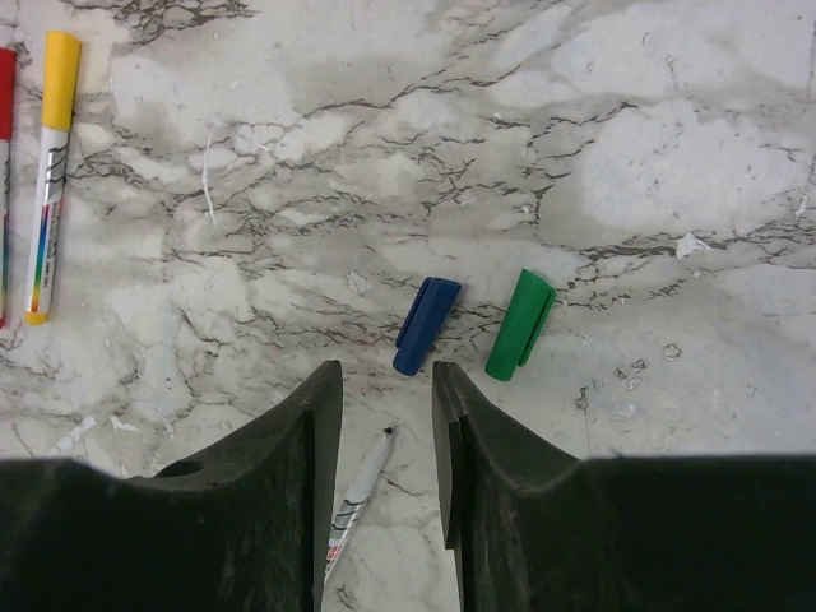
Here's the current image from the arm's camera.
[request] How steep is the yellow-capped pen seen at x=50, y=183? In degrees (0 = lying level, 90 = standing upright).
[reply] 0 deg.
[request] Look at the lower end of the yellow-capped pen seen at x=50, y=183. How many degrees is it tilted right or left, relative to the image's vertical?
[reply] Left by 6 deg.
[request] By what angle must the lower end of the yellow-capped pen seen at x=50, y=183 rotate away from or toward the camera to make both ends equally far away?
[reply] Turn it toward the camera by 11 deg.
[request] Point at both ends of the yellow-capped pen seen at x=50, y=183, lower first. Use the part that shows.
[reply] x=35, y=324 and x=65, y=33
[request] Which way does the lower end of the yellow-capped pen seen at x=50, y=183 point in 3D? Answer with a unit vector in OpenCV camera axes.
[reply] x=-0.29, y=0.92, z=0.25
